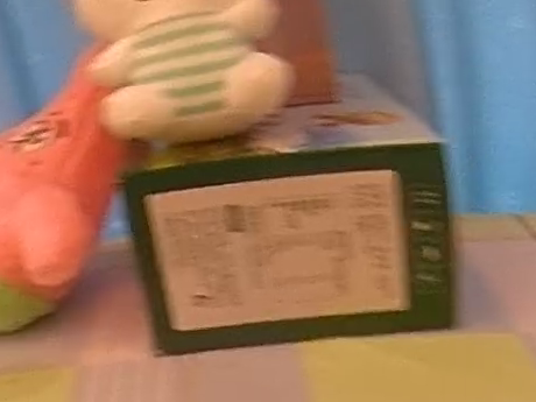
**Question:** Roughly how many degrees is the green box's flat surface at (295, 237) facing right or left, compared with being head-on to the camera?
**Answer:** right by 5°

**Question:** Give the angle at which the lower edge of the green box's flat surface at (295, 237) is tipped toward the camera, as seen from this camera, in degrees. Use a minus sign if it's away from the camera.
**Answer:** -17

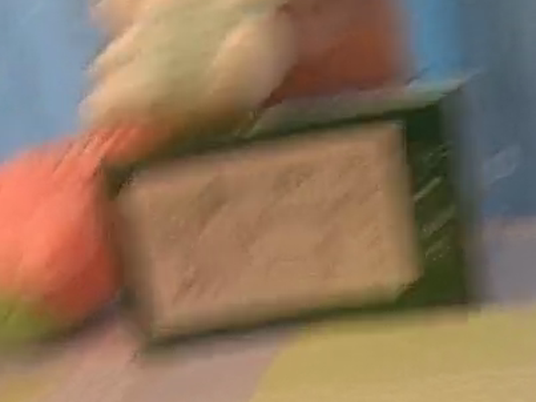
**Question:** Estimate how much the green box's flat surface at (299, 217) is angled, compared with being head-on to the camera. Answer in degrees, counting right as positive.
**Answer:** -14

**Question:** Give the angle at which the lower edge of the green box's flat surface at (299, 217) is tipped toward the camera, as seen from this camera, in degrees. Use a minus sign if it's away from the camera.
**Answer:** -11

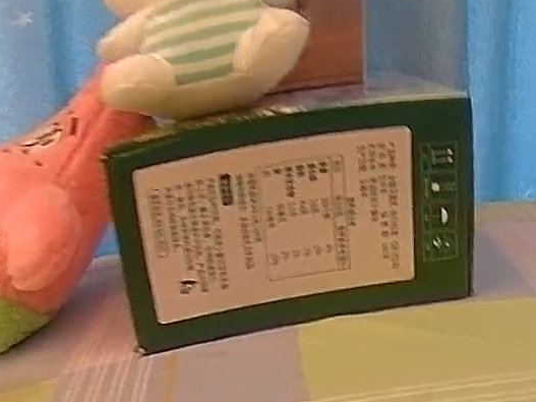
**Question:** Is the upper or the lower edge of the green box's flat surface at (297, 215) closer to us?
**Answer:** the upper edge

